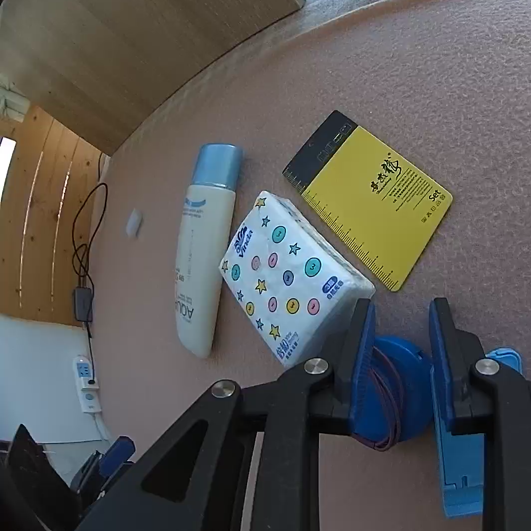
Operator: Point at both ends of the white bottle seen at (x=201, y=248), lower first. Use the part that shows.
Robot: (x=195, y=356) and (x=223, y=142)
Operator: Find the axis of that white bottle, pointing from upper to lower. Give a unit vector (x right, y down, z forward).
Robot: [-0.14, 0.99, 0.09]
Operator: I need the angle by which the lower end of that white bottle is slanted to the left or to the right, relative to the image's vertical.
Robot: 7° to the left.
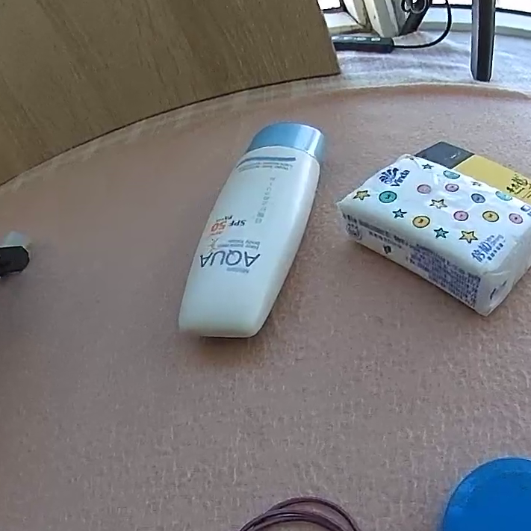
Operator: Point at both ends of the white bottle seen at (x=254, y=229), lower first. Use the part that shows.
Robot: (x=212, y=340) and (x=298, y=121)
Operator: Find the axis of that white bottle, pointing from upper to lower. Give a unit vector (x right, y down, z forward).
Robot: [-0.27, 0.78, -0.56]
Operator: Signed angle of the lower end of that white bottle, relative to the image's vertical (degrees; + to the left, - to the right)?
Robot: 21
